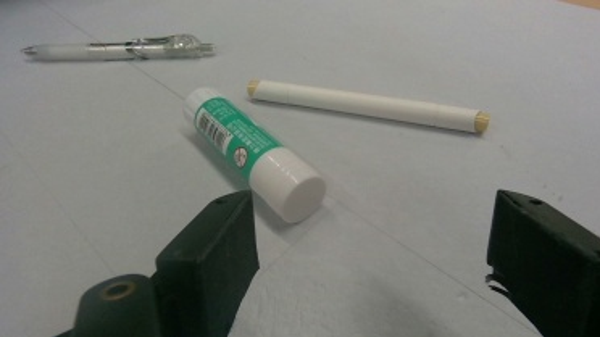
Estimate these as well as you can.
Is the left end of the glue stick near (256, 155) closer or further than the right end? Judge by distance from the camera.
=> further
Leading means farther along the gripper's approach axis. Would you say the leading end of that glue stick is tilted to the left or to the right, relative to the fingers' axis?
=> to the left
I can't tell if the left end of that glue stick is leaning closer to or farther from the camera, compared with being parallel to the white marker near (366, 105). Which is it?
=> farther from the camera
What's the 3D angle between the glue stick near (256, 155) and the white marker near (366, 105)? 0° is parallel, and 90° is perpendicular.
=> 32 deg
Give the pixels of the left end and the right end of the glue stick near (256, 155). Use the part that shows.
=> (191, 94) and (314, 211)
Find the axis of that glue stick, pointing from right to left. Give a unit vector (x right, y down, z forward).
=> [-0.61, -0.54, 0.58]
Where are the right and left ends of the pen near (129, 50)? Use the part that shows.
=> (212, 44) and (25, 55)
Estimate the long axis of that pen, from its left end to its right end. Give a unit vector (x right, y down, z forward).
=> [0.99, -0.05, -0.15]
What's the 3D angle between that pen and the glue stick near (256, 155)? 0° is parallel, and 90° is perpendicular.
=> 49 deg
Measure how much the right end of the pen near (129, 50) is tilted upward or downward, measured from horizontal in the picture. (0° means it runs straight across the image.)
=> upward by 3 deg
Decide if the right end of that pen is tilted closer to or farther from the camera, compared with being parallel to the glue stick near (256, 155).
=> farther from the camera
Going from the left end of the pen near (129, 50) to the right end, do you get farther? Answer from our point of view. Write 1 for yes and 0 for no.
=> 0
